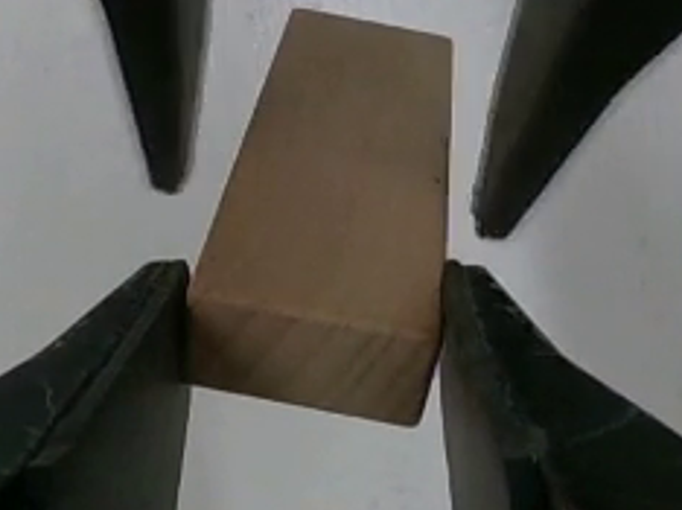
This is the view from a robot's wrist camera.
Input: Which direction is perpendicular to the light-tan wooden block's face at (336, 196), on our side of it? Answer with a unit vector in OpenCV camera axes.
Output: x=0.12, y=-0.81, z=-0.58
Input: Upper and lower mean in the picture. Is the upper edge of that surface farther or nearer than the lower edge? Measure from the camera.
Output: farther
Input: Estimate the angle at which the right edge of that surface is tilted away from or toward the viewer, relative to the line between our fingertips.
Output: 8 deg away
